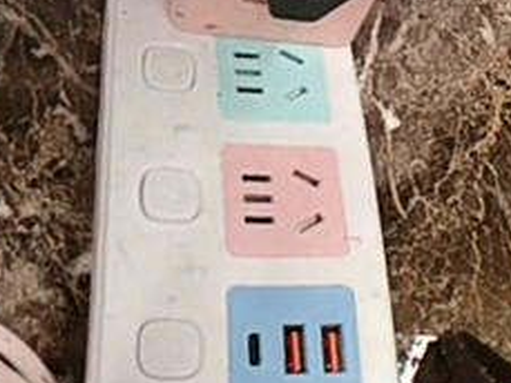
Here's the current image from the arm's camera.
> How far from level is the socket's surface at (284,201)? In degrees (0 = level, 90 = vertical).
0°.
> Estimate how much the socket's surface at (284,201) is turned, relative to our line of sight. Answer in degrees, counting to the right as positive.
16
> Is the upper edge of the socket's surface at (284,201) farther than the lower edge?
Yep.
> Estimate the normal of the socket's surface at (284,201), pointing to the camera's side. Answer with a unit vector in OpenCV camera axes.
x=0.22, y=-0.44, z=-0.87
